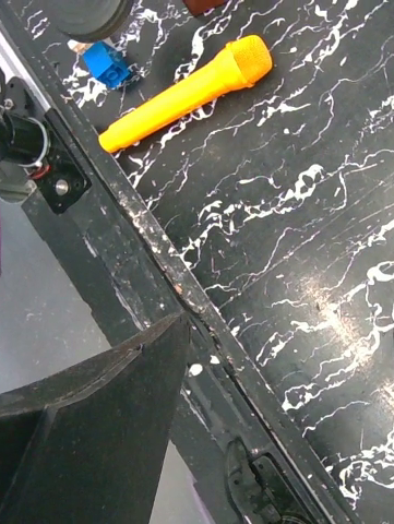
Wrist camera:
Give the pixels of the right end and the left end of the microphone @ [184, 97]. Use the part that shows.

[267, 49] and [102, 146]

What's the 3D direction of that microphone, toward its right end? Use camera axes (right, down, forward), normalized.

x=0.77, y=-0.31, z=-0.56

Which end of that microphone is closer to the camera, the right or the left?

The right end.

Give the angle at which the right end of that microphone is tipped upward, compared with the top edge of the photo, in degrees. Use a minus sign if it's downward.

31

